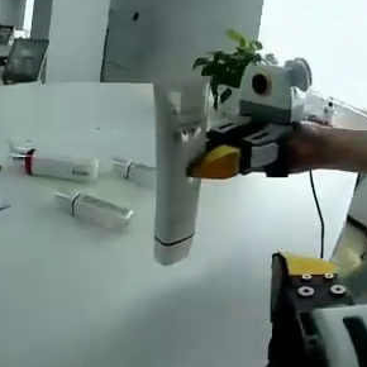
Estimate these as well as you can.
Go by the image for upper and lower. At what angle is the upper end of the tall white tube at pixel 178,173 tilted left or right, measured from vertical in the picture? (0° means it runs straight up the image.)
3° right
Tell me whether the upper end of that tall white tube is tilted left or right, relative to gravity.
left
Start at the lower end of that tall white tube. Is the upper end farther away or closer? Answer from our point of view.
closer
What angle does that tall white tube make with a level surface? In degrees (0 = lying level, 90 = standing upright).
79°
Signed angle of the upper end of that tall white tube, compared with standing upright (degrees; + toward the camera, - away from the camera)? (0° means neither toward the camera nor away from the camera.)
-1
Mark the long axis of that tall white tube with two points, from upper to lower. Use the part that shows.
180,81 and 171,265
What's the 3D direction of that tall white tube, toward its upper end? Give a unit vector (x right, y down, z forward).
(0.05, -0.89, -0.46)
